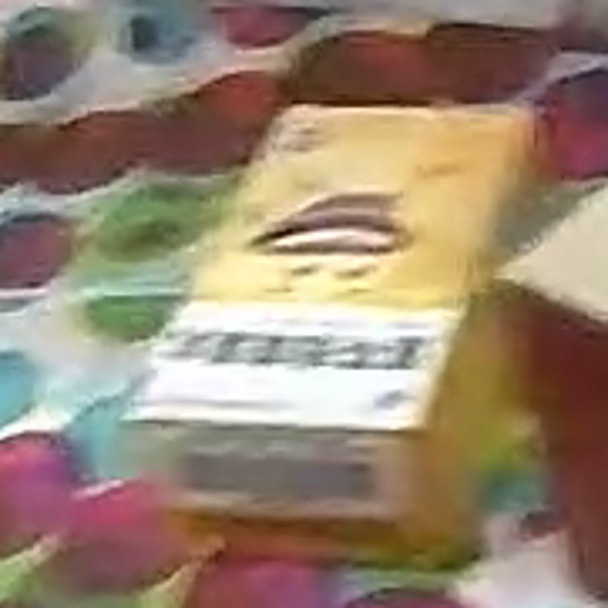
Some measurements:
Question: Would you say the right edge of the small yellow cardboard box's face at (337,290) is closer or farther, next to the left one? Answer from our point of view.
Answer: Closer.

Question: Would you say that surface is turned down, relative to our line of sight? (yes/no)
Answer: No.

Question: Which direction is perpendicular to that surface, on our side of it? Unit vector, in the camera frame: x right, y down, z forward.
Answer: x=-0.21, y=-0.77, z=-0.60

